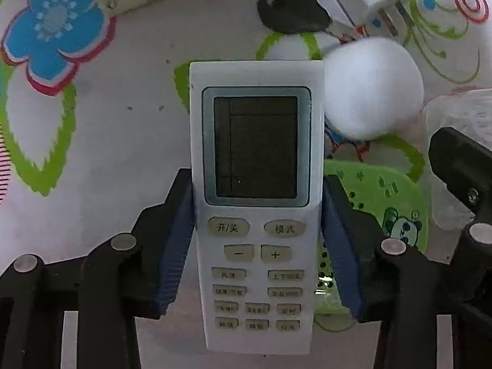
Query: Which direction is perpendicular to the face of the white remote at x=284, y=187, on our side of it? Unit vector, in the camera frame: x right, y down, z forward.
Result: [-0.16, 0.26, -0.95]
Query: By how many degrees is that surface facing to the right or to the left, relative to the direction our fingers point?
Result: Left by 9°
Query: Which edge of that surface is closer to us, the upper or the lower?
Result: Upper
